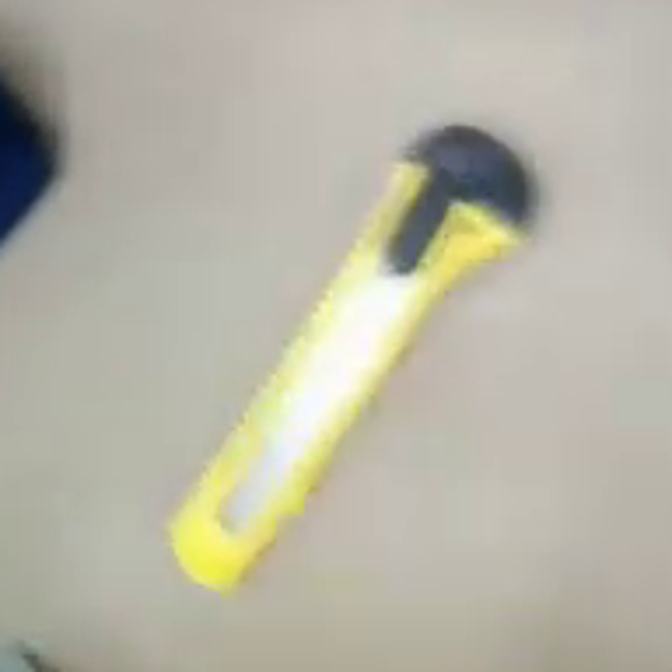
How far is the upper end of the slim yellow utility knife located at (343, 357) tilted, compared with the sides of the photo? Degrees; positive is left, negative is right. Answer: -35
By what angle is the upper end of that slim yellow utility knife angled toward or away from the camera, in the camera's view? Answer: 7° toward the camera.
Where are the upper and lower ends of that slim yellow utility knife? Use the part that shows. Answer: (490, 134) and (186, 572)
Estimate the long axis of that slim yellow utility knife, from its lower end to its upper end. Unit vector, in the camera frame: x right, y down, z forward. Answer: [0.58, -0.81, -0.11]
